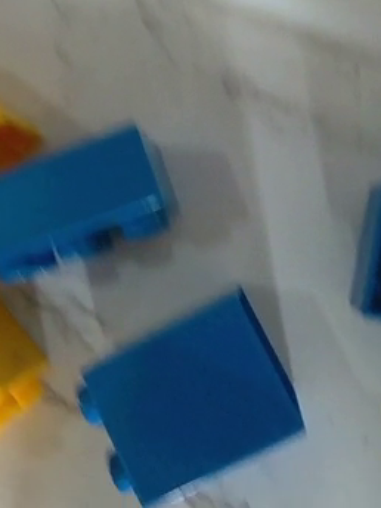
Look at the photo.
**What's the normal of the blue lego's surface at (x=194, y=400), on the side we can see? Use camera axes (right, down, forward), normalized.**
x=-0.13, y=0.02, z=-0.99

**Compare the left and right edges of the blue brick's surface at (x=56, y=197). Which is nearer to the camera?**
right

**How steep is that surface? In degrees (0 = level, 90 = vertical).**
1 degree

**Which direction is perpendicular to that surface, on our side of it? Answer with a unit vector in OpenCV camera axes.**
x=-0.10, y=0.03, z=-0.99

